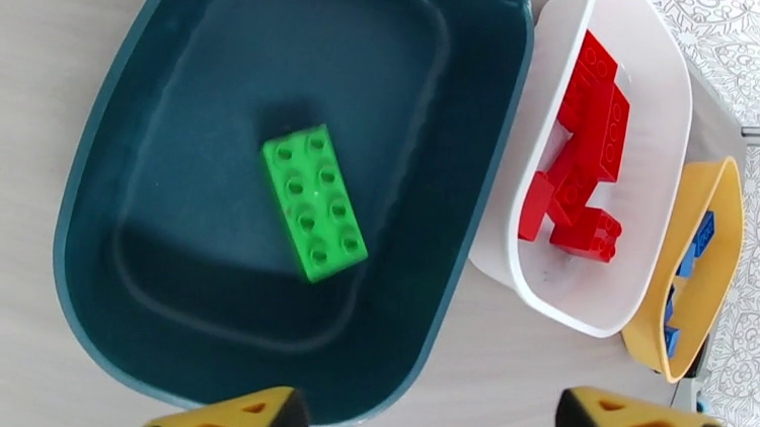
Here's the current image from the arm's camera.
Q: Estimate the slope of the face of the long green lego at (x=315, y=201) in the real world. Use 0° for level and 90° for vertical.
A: 4°
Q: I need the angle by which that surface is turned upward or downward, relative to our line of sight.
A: Downward by 1°
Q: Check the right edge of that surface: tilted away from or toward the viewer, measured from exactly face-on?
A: Away from the viewer
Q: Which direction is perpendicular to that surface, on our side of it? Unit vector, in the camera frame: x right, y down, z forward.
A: x=0.41, y=0.04, z=-0.91
